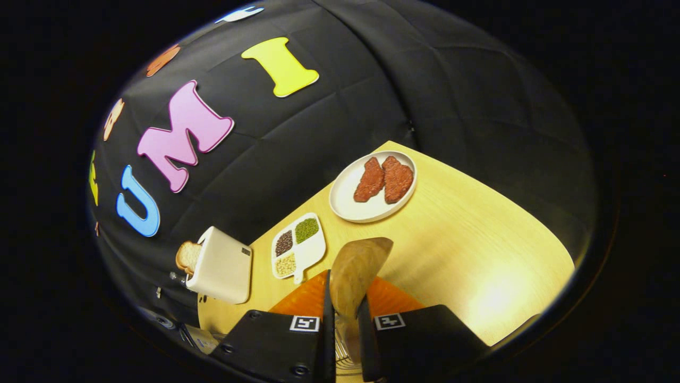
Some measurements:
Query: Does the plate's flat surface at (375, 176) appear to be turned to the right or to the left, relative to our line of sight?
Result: left
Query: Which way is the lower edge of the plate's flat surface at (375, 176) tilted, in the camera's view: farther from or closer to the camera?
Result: closer
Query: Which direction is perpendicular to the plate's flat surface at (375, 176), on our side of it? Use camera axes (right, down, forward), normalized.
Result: [-0.66, -0.56, -0.50]
